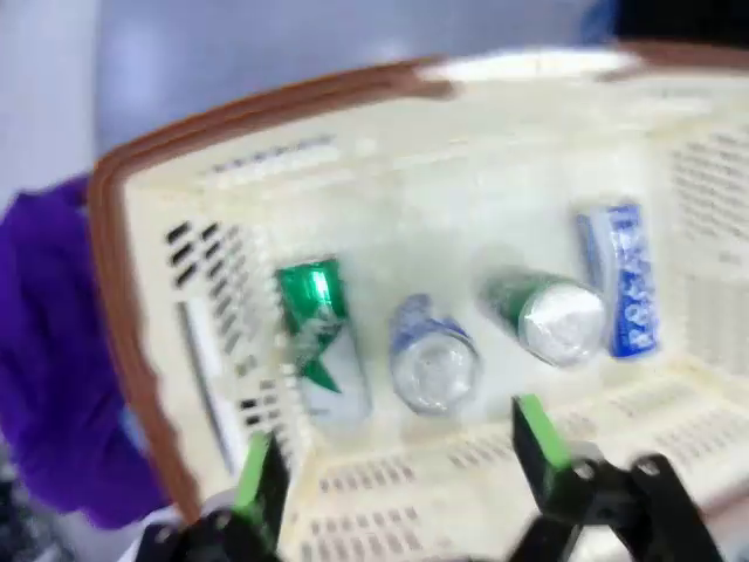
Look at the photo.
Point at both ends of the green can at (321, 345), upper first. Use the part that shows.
(304, 262) and (340, 427)

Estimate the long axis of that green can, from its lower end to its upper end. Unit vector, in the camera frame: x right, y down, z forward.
x=-0.17, y=-0.97, z=-0.20

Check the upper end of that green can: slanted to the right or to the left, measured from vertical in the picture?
To the left

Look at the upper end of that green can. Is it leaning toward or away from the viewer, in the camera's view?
Toward the viewer

